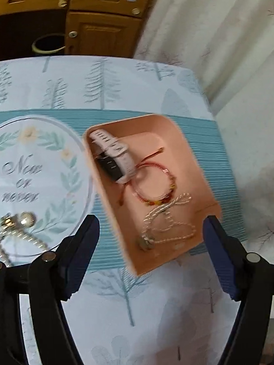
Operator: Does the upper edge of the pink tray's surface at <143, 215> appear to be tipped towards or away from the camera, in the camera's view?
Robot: Away
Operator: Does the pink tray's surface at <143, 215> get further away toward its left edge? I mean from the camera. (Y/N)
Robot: N
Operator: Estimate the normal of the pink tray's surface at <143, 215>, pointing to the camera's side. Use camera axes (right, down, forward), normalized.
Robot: x=0.25, y=-0.30, z=-0.92
